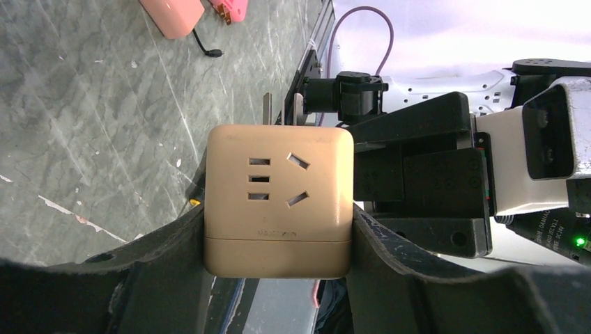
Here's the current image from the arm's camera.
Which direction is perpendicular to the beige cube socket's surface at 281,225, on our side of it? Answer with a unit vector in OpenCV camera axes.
x=0.04, y=-0.02, z=-1.00
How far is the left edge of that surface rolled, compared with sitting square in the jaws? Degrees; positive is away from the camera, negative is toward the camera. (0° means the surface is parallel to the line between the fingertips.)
-2
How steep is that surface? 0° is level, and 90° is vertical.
67 deg.
